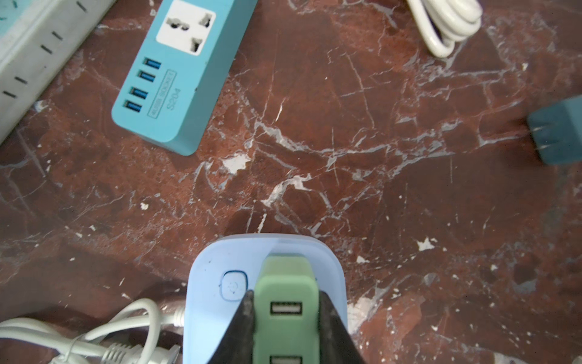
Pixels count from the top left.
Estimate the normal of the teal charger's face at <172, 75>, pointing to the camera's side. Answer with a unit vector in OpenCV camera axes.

[0.02, -0.14, -0.99]

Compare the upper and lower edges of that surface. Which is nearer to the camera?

lower

